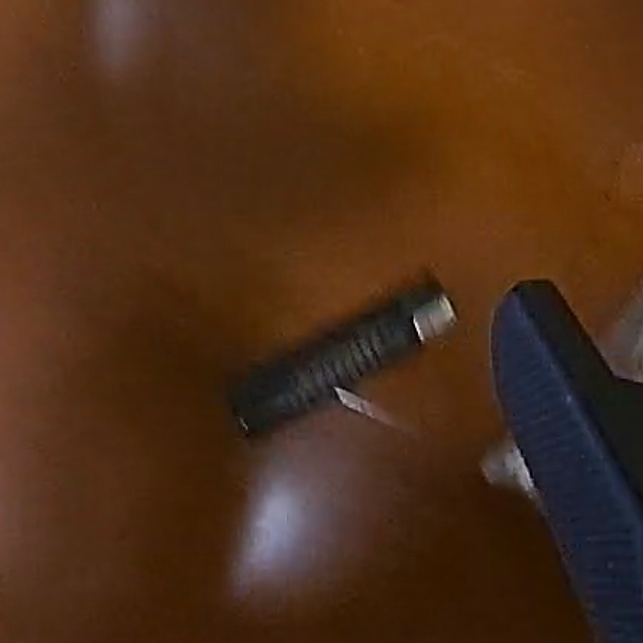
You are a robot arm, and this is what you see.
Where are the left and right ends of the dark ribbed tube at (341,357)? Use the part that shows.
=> (233,414) and (448,297)
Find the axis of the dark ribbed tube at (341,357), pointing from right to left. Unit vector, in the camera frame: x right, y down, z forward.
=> (-0.88, 0.47, -0.10)
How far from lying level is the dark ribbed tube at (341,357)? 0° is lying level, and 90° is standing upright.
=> 1°
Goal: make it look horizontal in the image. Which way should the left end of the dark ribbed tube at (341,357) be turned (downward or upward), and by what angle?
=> turn it up by 29°
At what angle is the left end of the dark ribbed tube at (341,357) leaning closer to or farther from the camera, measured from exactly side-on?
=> closer by 6°
